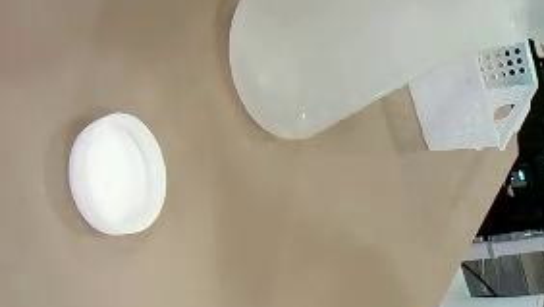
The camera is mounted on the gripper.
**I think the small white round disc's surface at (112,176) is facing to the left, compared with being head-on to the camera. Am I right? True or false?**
false

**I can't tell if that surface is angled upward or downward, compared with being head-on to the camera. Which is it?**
up

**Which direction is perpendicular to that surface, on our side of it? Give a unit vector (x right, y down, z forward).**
[0.79, -0.13, -0.60]

